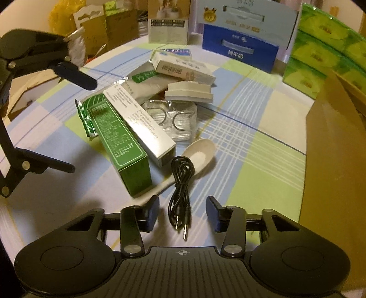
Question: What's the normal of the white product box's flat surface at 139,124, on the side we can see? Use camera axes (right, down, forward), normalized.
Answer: (0.12, -0.42, -0.90)

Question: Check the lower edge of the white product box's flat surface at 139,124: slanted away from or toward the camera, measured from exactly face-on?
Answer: Toward the camera

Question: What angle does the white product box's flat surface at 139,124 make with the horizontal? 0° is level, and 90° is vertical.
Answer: 13 deg

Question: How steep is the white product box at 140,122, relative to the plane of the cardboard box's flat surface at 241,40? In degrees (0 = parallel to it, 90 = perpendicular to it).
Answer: 14 deg

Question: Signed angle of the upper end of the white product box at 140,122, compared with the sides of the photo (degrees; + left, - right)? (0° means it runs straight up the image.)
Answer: 39

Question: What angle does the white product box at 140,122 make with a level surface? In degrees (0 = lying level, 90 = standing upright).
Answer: 12 deg

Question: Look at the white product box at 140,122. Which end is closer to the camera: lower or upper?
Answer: The lower end

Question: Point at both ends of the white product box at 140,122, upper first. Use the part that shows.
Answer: 110,85 and 171,160

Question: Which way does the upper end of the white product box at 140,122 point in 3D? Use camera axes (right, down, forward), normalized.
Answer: (-0.63, -0.73, 0.25)

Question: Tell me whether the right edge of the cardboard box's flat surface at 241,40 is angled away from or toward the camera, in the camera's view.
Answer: Toward the camera

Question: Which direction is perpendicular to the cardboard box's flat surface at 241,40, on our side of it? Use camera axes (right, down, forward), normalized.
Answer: (-0.56, 0.61, -0.55)

